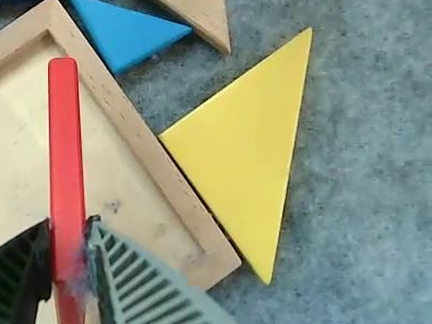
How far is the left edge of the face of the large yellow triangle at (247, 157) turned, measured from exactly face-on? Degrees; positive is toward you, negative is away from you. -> 19
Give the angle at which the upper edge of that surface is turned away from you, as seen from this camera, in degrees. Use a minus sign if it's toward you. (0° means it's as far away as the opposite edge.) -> 1
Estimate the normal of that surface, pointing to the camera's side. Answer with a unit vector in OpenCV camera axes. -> [0.27, -0.01, -0.96]
